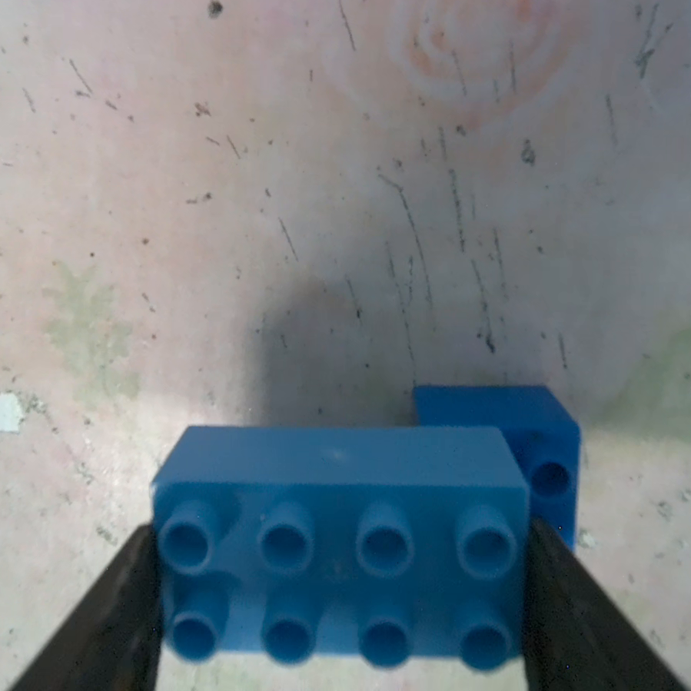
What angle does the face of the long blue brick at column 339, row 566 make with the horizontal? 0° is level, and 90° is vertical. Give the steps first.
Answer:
Normal (right, down, forward): x=0.00, y=0.28, z=-0.96
Up: x=-0.04, y=0.31, z=-0.95
Result: 3 degrees
